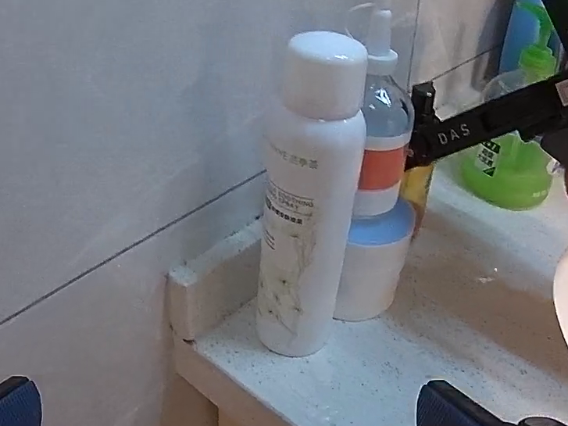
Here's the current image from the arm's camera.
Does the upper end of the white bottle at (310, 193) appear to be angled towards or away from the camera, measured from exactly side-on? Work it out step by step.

Ends: upper (324, 31); lower (291, 356)
Axis, lower to upper (right, down, forward): x=0.06, y=-0.83, z=-0.55
Result: Towards the camera

